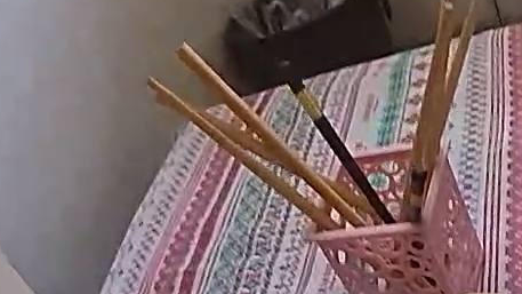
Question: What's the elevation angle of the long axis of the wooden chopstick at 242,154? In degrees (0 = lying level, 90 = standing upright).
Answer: 60 deg.

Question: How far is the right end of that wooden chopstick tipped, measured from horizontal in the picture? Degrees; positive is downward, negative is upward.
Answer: 39

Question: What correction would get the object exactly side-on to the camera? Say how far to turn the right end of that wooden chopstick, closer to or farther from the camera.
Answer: Turn it 5 deg closer to the camera.

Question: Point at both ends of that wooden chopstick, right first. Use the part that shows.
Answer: 337,229 and 149,78

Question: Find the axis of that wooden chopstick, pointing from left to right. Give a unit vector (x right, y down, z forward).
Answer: x=0.78, y=0.62, z=0.10

